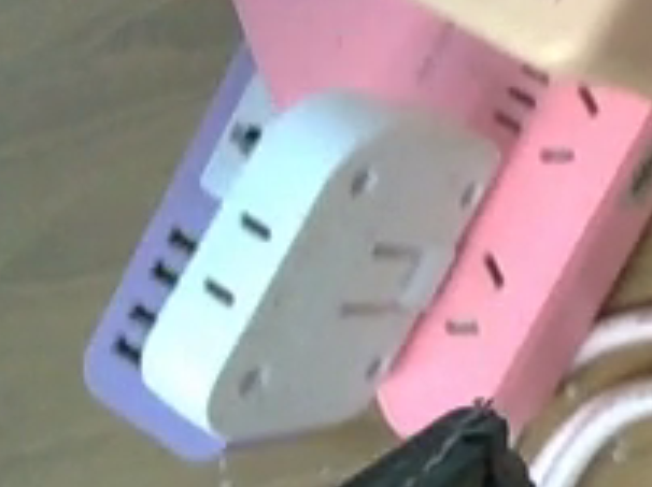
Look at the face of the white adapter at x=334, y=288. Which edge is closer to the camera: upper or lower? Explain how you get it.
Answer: Normal (right, down, forward): (0.67, 0.49, -0.55)
Result: Upper
